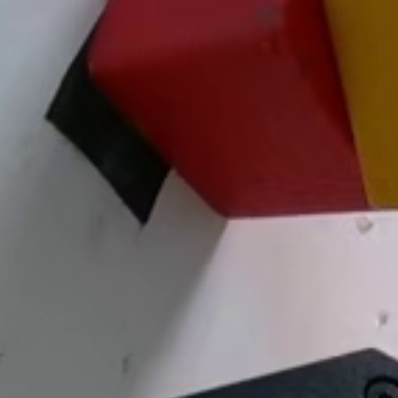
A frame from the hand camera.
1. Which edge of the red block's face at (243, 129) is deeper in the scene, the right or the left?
Left.
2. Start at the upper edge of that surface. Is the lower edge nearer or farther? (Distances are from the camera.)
Farther.
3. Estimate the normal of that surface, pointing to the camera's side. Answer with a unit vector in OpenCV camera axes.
x=-0.39, y=0.79, z=-0.48
